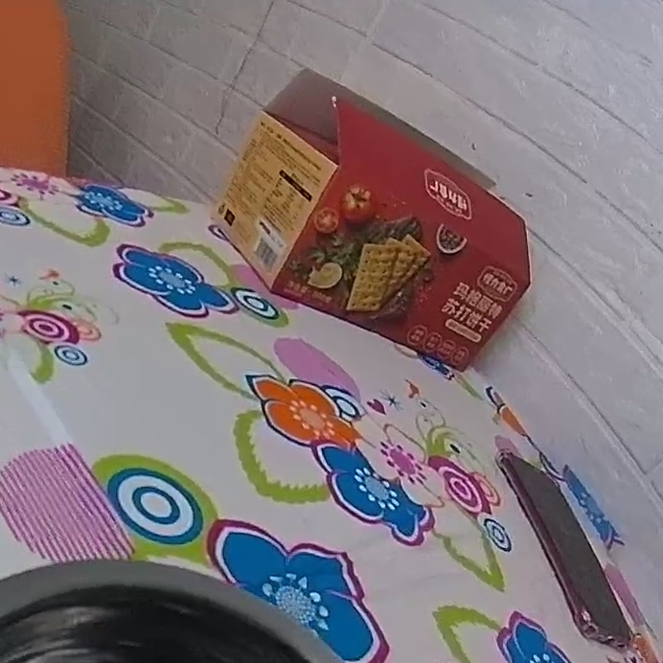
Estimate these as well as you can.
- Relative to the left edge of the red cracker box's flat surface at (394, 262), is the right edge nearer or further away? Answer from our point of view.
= Further away
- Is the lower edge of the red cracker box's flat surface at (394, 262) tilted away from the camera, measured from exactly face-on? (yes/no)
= Yes
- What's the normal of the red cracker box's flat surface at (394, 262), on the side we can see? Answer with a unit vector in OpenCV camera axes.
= (0.41, 0.56, -0.72)
